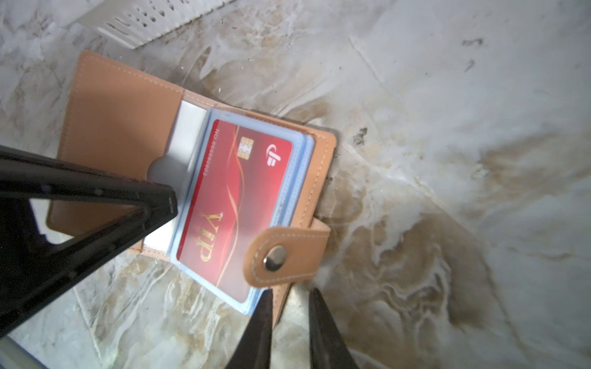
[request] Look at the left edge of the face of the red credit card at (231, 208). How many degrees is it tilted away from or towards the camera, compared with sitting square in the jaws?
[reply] 22° away.
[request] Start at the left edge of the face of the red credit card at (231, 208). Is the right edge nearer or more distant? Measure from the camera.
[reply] Nearer.
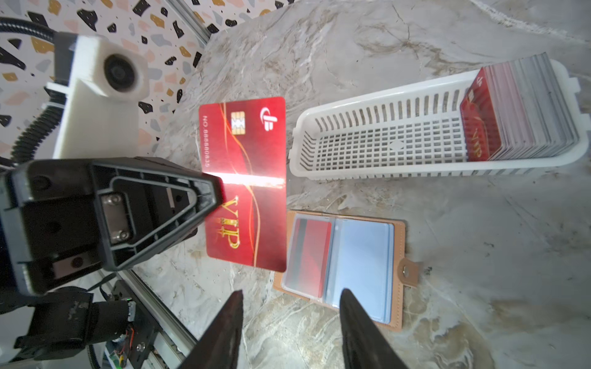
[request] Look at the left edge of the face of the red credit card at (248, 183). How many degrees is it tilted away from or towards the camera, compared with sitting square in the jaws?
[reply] 19° away.
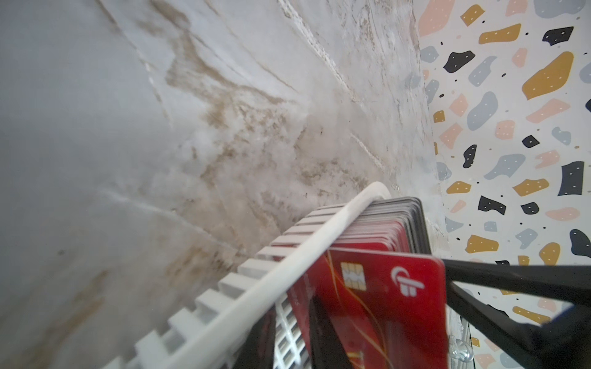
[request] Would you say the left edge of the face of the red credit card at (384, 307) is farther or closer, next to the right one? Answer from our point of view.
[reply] Farther.
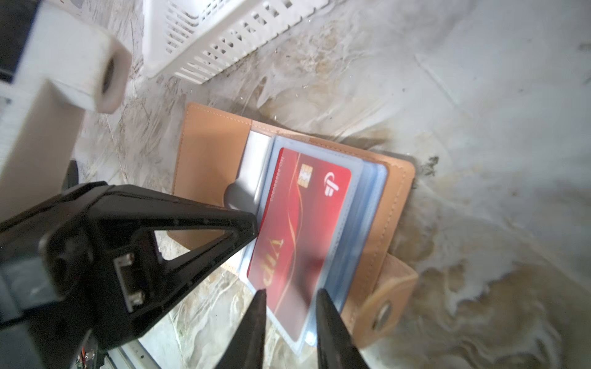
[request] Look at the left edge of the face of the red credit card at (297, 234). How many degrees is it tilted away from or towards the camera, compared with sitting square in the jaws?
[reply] 42° away.
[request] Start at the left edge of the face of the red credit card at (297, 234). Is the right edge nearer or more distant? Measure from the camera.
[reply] Nearer.
